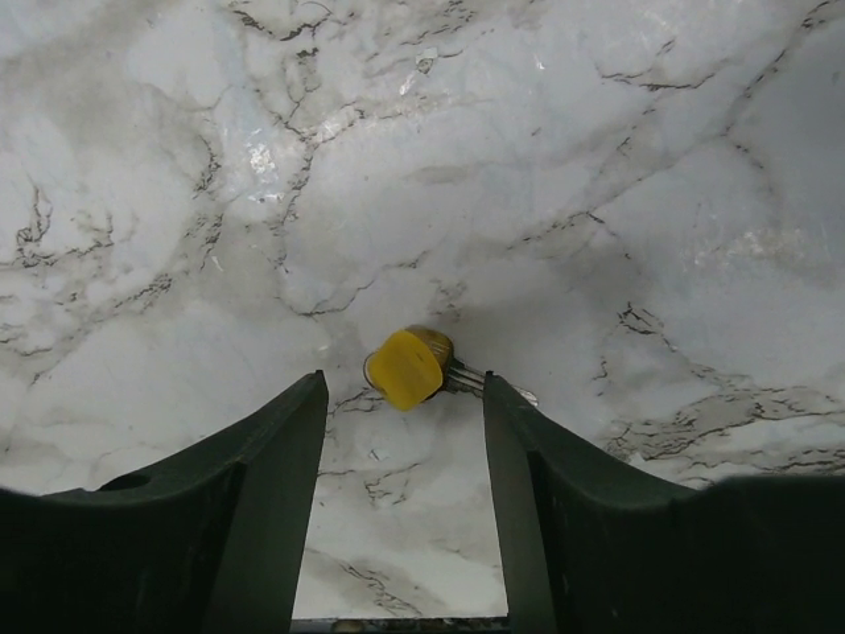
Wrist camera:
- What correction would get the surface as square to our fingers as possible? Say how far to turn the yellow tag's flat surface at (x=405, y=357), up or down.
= Turn it 9 deg down.
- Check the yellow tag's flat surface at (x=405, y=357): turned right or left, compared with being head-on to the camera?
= Left.
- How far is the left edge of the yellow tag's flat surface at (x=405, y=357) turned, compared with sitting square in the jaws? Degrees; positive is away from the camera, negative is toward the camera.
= 34
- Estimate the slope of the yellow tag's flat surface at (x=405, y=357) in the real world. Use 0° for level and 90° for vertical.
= 29 deg.
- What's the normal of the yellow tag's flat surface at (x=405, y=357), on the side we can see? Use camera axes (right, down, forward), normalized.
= (-0.57, 0.54, -0.63)
